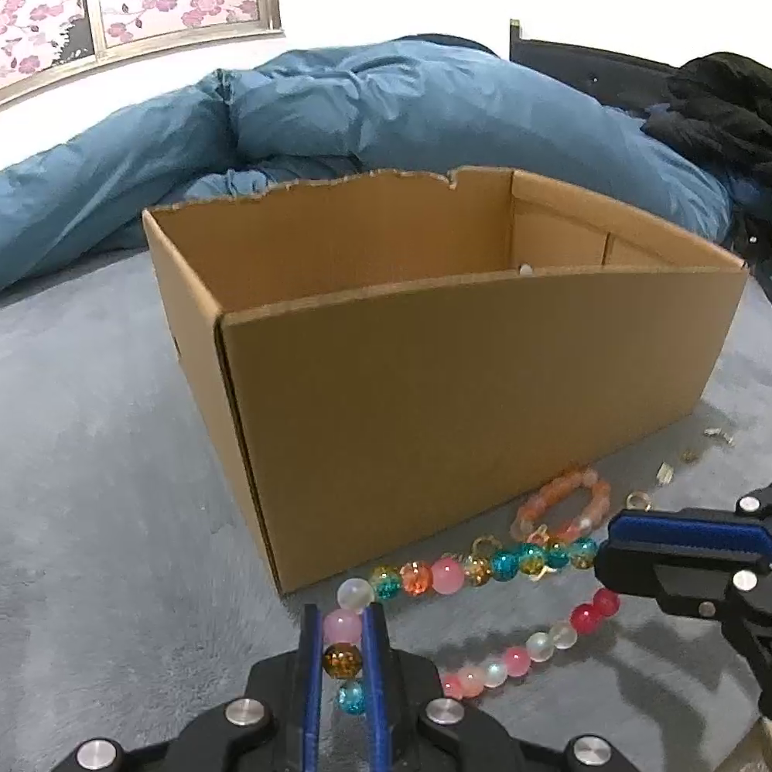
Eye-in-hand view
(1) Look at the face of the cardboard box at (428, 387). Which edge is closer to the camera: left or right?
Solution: Left.
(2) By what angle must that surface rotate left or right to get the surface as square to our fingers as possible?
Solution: Turn it left by 27°.
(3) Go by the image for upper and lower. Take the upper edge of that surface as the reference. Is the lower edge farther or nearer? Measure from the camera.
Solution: Farther.
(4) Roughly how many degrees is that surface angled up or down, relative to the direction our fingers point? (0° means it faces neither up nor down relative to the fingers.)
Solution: Down by 32°.
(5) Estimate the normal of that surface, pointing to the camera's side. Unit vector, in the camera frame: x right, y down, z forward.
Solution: (0.47, 0.51, -0.72)
